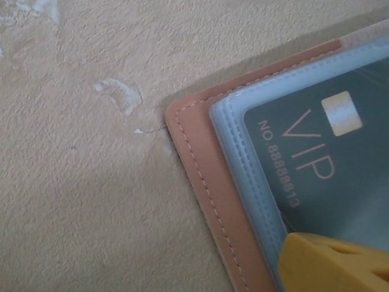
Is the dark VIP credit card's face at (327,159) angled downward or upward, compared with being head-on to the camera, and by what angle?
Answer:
up by 5 degrees
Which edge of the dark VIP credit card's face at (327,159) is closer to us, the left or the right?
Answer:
left
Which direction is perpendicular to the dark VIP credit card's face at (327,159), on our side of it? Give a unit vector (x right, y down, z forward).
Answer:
[0.29, -0.10, -0.95]
